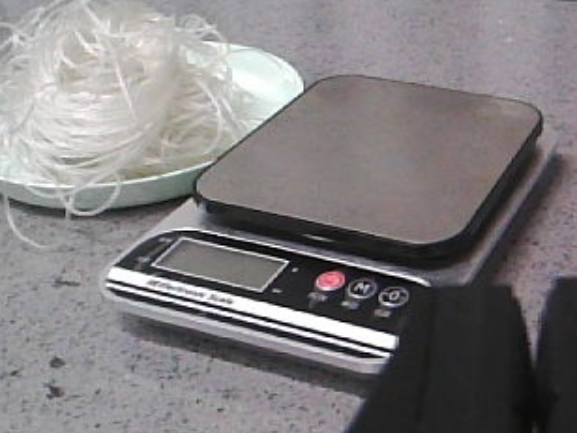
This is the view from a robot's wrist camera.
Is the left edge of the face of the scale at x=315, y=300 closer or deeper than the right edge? Deeper
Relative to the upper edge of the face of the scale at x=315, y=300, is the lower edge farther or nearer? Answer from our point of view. Nearer
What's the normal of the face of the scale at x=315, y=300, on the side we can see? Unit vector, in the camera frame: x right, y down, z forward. [-0.16, -0.77, -0.61]
